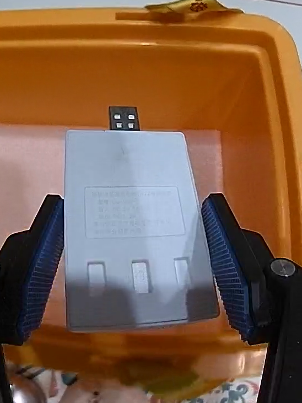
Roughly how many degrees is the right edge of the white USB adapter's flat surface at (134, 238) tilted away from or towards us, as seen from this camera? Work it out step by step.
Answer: Normal (right, down, forward): [0.10, -0.29, -0.95]
Result: Away from us by 3°
